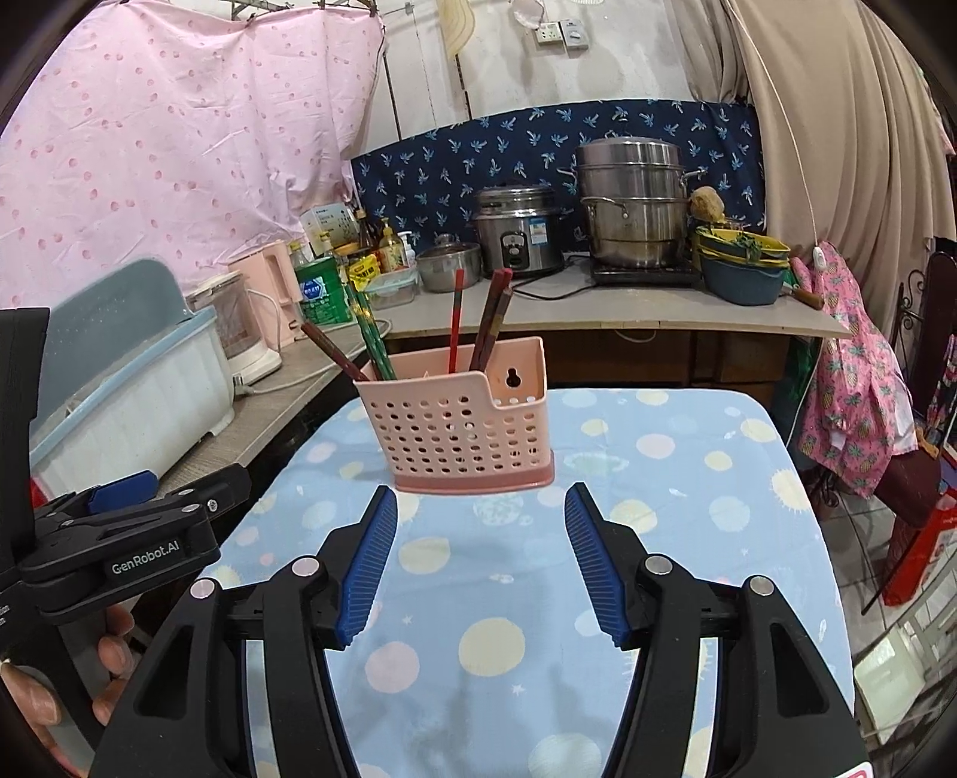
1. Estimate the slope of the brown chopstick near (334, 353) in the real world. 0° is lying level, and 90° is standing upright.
65 degrees
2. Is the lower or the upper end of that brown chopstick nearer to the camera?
the upper end
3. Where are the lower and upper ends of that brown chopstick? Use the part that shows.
(365, 383) and (304, 322)
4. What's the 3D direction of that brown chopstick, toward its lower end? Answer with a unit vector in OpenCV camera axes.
x=0.56, y=0.65, z=0.51
